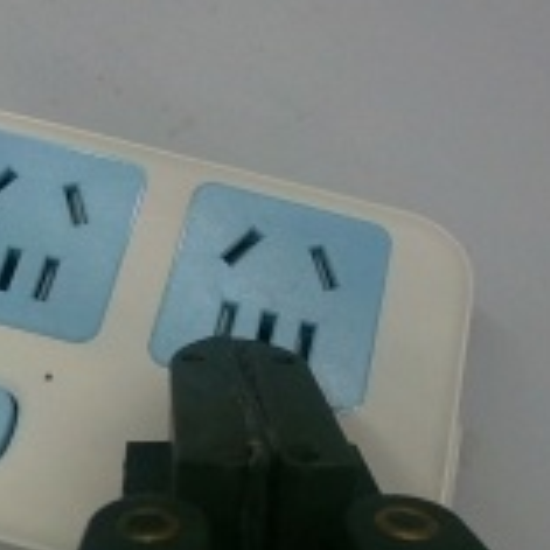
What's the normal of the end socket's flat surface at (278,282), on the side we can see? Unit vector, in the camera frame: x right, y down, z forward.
(0.18, -0.44, -0.88)
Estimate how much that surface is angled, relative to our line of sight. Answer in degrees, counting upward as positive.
26
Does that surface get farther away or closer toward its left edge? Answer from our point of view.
closer
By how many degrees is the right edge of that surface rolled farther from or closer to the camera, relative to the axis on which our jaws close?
farther from the camera by 2°
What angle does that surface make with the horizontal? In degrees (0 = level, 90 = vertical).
1°
